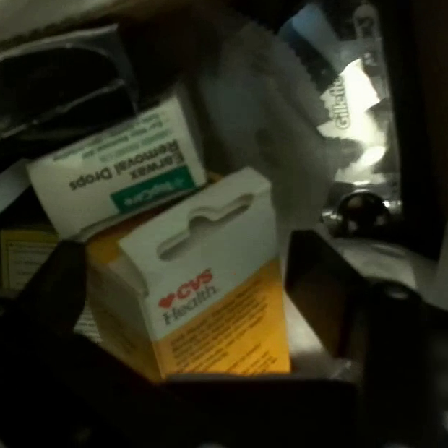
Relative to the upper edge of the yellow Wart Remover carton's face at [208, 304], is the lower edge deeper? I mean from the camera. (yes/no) yes
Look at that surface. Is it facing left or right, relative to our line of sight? right
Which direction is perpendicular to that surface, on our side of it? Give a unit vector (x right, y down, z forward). (0.73, 0.28, -0.63)
